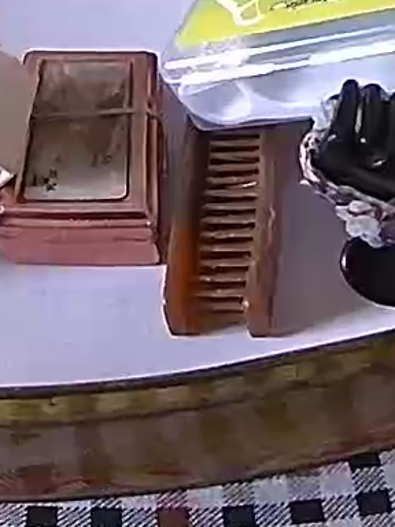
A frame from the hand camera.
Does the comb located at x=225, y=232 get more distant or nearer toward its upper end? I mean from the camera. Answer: More distant.
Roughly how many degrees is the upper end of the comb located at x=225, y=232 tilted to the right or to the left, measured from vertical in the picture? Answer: To the right by 6 degrees.
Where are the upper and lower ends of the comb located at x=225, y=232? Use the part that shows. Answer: x=237, y=122 and x=214, y=340
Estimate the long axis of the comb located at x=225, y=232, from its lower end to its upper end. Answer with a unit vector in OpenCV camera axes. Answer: [0.11, -0.81, 0.57]
